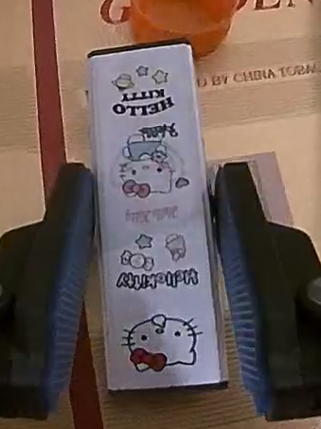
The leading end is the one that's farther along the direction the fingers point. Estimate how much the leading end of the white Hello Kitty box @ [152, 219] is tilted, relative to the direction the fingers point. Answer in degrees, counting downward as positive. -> -45
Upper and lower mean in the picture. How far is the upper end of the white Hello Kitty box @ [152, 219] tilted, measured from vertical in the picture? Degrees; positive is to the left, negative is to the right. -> 4
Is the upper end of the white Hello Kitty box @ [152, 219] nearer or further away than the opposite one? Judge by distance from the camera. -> Further away
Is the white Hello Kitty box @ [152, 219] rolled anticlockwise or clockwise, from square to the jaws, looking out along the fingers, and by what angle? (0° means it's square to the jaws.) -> 6° anticlockwise
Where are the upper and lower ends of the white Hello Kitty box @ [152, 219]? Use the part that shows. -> [139, 44] and [165, 392]
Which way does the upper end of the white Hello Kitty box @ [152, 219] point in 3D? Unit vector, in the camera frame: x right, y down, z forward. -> (-0.08, -0.98, 0.19)
